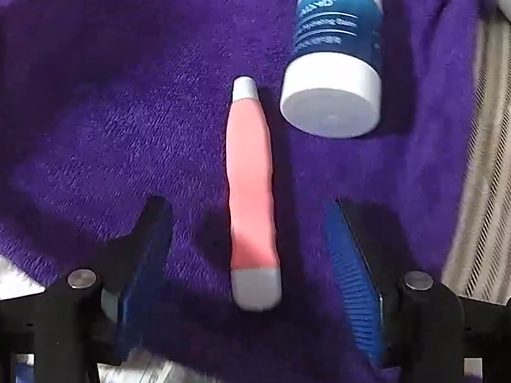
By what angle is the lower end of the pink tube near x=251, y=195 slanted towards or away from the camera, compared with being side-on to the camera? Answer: Towards the camera by 19 deg
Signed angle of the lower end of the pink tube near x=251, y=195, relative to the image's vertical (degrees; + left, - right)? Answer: -4
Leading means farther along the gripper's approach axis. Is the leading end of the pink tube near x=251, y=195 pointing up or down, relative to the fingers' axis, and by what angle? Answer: Up by 45 deg
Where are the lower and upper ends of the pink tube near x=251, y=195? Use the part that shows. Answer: x=259, y=312 and x=243, y=77
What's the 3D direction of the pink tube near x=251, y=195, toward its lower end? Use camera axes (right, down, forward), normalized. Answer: x=0.07, y=0.95, z=-0.31
